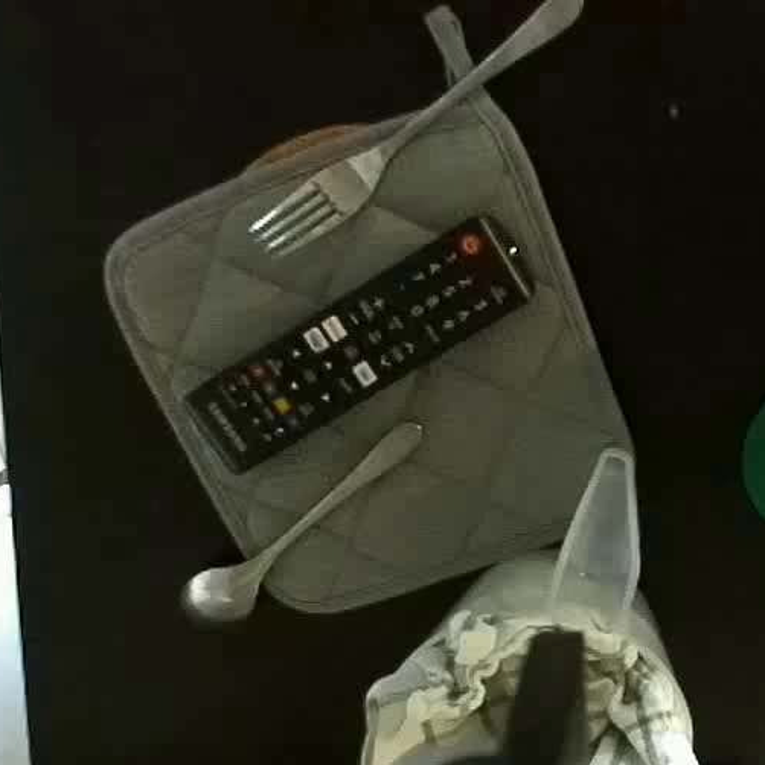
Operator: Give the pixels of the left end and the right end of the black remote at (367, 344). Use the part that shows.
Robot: (211, 441) and (518, 250)
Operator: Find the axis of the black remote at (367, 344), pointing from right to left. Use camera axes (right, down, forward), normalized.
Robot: x=-0.81, y=0.51, z=0.29
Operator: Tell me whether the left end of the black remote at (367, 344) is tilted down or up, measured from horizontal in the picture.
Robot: Down.
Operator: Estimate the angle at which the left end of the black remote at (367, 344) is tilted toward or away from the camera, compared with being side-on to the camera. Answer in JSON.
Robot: {"direction": "away", "degrees": 17}
